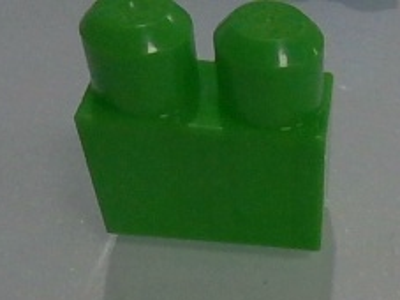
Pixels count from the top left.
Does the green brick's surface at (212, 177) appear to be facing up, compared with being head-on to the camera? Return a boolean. False
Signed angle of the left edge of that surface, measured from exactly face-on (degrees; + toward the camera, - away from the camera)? -13
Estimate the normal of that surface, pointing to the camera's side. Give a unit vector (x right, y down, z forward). (-0.19, 0.60, -0.78)
